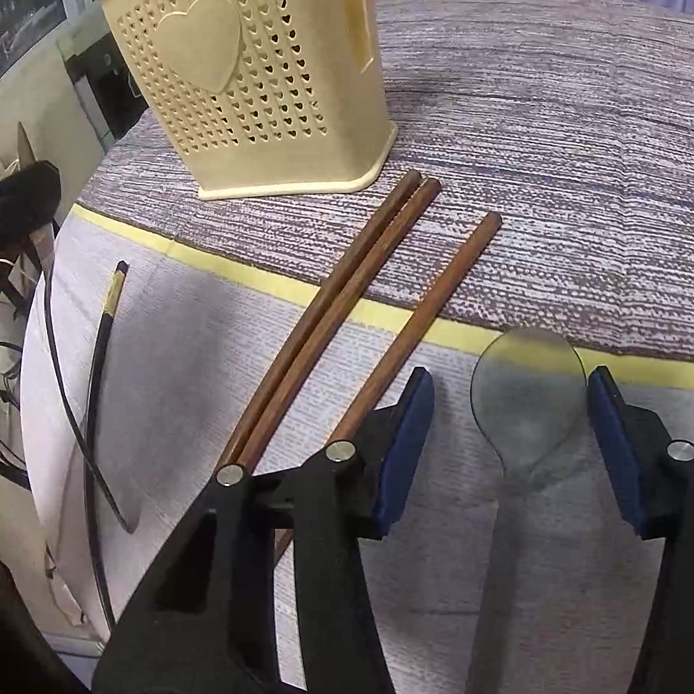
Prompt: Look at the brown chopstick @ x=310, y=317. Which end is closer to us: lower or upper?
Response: the lower end

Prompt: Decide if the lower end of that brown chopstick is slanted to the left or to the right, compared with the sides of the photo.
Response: to the left

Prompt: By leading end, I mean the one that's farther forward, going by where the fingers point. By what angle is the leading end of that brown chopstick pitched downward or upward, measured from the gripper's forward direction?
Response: upward by 40°

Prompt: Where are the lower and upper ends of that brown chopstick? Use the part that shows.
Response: x=222, y=472 and x=418, y=172

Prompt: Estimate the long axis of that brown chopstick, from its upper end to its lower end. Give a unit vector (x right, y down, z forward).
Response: (-0.52, 0.83, -0.20)

